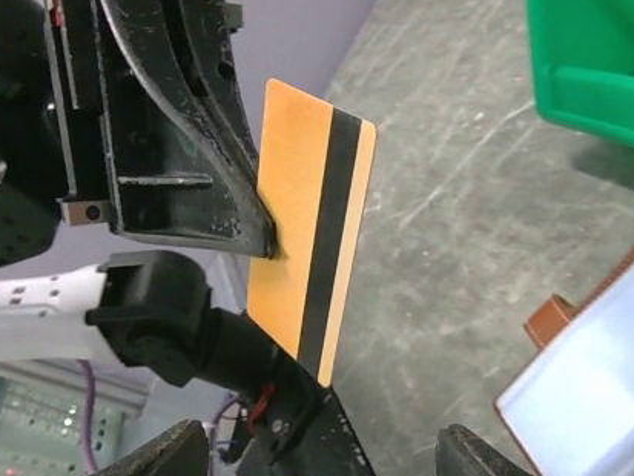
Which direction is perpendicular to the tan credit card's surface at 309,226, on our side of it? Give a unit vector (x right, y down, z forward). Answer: [-0.81, 0.10, -0.58]
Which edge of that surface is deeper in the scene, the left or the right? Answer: the left edge
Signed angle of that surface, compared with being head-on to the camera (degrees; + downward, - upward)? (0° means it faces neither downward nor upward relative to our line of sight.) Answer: 9
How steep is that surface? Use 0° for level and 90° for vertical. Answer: 33°
